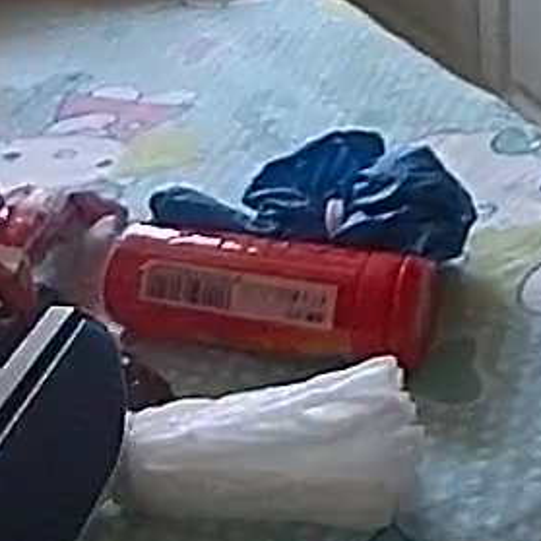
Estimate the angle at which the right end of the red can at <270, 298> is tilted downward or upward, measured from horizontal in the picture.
downward by 5°
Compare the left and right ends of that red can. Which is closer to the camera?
the right end
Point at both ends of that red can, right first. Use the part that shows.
<440, 309> and <102, 282>
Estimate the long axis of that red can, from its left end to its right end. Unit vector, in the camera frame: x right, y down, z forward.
[0.95, 0.06, -0.30]
